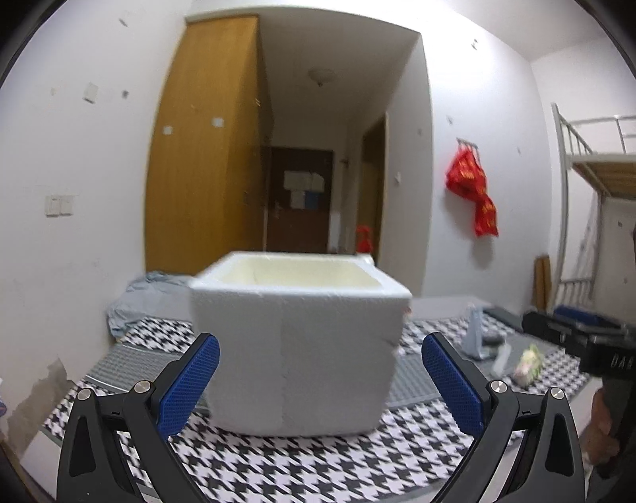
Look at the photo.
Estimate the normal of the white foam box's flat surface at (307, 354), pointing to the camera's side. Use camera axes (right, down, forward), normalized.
[0.11, 0.15, -0.98]
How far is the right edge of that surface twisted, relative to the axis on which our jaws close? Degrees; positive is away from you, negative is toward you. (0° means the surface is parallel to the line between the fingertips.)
6
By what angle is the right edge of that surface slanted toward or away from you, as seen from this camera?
5 degrees away
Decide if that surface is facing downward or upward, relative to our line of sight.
Down
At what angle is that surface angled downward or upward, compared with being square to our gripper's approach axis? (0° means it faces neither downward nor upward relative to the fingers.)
4 degrees up
